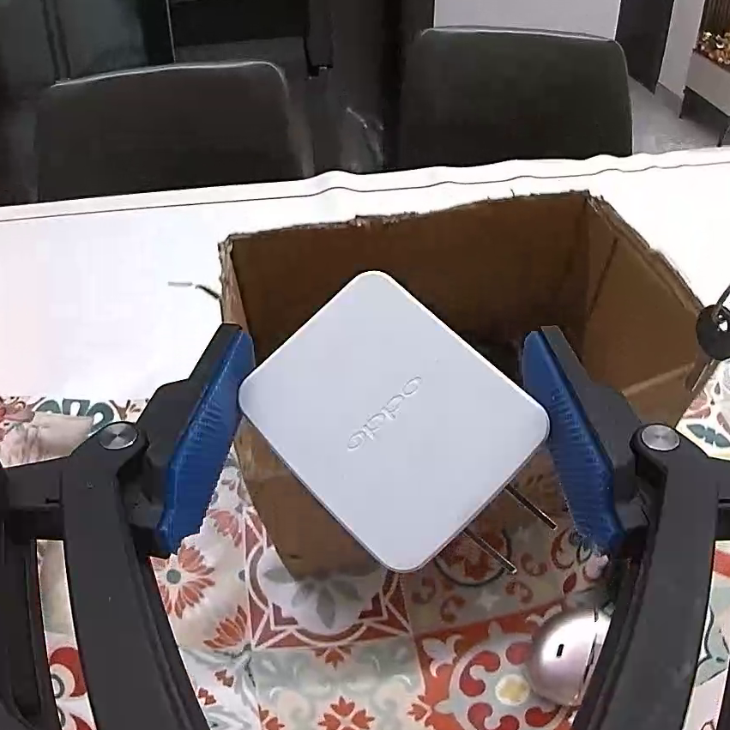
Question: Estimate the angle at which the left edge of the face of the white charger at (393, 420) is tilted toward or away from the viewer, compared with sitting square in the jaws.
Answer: 6 deg away

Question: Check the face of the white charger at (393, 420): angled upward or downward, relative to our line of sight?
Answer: Up

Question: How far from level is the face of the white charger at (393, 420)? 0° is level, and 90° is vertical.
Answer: 21 deg

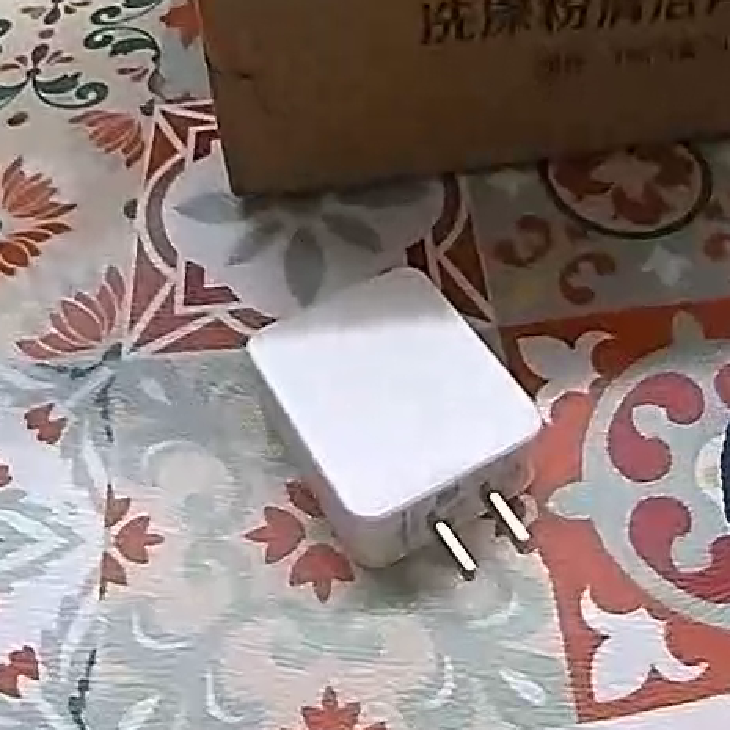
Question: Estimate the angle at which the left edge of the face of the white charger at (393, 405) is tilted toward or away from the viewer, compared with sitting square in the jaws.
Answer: 3 deg away

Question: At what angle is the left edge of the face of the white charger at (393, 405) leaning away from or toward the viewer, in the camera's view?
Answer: 1 deg away

